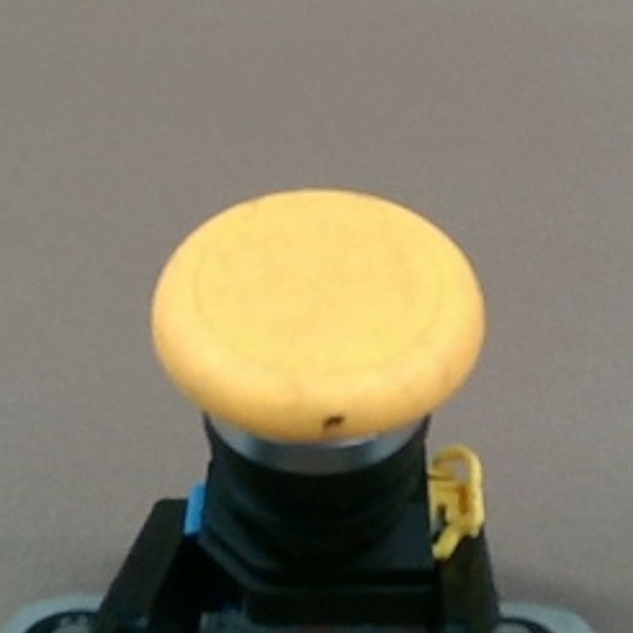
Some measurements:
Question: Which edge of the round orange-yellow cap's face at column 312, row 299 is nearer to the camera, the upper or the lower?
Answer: Lower

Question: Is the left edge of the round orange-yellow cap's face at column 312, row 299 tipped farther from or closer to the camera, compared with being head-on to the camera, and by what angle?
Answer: Farther by 2°

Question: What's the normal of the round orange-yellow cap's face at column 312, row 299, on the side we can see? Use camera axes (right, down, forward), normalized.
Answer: (-0.02, -0.66, -0.75)

